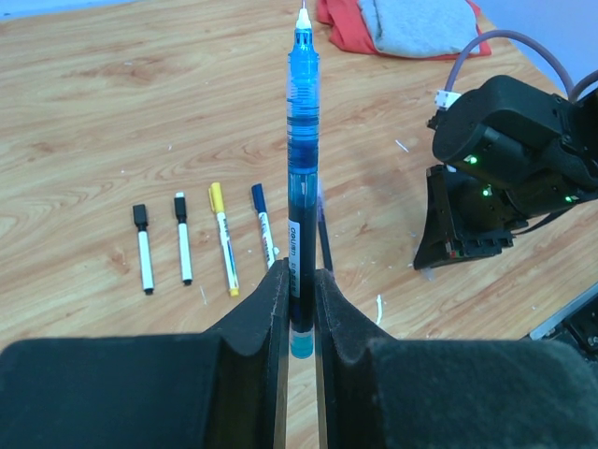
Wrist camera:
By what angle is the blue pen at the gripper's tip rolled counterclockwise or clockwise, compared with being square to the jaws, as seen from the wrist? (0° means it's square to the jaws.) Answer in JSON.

{"direction": "CCW", "degrees": 1}

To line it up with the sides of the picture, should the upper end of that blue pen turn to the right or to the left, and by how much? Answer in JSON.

{"turn": "none", "degrees": 0}

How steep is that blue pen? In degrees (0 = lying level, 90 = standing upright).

48°

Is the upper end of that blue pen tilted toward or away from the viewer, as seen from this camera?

toward

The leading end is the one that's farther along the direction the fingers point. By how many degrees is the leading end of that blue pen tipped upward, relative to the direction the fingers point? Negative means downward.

62

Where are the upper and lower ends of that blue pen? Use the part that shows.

(302, 0) and (302, 357)

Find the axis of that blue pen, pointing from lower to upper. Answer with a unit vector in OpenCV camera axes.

(0.00, -0.93, -0.36)

